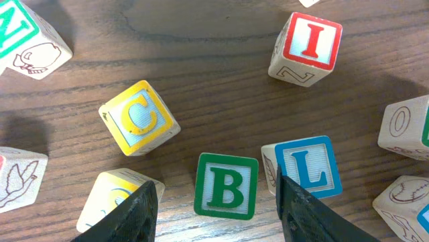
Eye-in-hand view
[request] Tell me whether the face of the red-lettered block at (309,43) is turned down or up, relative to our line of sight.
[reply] up
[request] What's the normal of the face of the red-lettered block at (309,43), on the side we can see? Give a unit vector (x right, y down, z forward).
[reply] [0.01, -0.12, -0.99]
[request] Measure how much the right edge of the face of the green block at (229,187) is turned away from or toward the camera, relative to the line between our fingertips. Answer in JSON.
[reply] {"direction": "none", "degrees": 0}
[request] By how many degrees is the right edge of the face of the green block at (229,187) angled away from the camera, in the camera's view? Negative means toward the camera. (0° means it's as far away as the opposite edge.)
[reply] 5
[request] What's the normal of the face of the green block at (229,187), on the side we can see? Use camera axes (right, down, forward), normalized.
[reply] [0.01, -0.15, -0.99]
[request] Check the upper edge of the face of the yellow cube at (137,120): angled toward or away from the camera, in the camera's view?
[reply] away
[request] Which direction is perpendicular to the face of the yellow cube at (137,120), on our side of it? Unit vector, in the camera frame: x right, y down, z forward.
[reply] [0.04, -0.14, -0.99]
